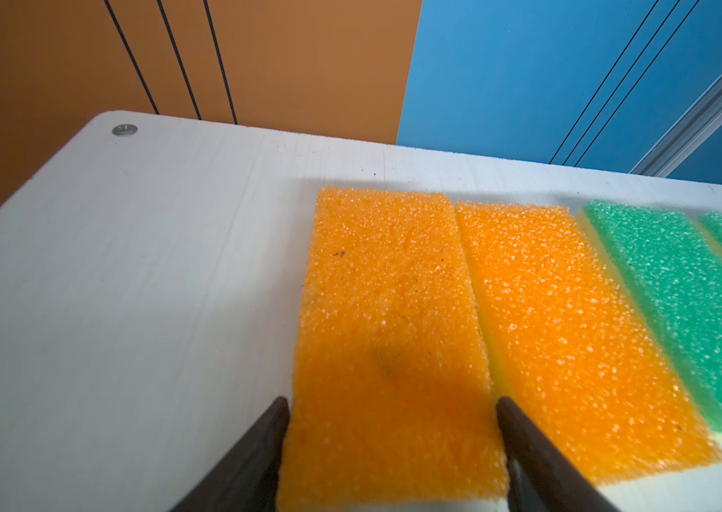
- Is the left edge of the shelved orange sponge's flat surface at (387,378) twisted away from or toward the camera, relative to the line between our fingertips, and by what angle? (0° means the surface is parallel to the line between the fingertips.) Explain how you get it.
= Normal (right, down, forward): [0.05, -0.66, -0.75]
Line between the fingertips: [0.99, 0.00, -0.10]
Result: Toward the camera by 7°
